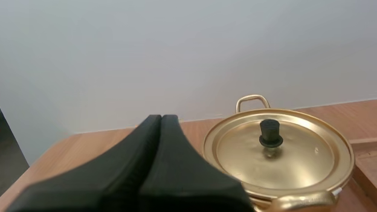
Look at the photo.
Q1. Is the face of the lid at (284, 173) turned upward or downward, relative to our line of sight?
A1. Up

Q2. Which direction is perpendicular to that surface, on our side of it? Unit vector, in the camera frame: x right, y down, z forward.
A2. [-0.14, -0.89, -0.43]

